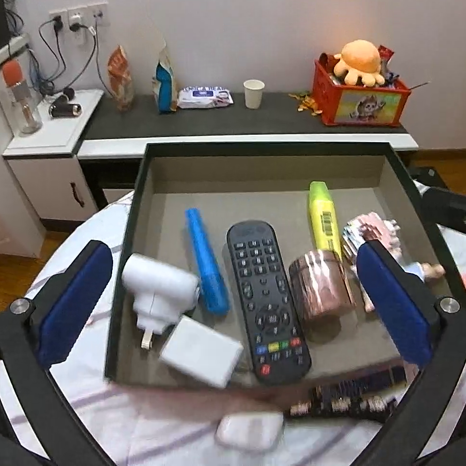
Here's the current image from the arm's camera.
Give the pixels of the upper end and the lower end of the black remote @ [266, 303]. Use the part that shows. [245, 220] and [287, 384]
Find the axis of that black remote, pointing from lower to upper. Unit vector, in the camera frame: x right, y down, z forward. (-0.18, -0.85, 0.49)
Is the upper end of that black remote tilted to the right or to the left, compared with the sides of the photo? left
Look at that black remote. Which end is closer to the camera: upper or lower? the lower end
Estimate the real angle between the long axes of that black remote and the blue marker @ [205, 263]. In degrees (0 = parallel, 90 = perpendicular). 6°
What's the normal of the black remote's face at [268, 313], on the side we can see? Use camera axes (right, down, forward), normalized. (0.02, -0.51, -0.86)
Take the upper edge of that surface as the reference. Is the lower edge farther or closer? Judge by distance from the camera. closer
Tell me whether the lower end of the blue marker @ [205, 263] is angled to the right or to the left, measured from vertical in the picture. right
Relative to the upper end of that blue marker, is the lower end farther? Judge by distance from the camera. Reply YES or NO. NO
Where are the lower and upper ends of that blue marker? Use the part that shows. [221, 318] and [191, 208]
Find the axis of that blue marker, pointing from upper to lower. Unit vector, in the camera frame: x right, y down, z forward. (0.28, 0.82, -0.49)
